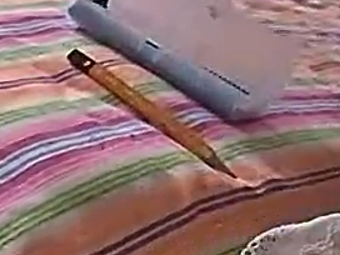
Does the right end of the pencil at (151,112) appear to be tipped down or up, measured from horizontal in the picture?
Down

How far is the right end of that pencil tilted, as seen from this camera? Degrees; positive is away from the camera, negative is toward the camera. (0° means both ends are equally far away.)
-31

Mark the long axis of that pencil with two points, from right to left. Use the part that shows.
(232,175) and (67,53)

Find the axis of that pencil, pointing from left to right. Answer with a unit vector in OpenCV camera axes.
x=0.70, y=0.53, z=-0.48

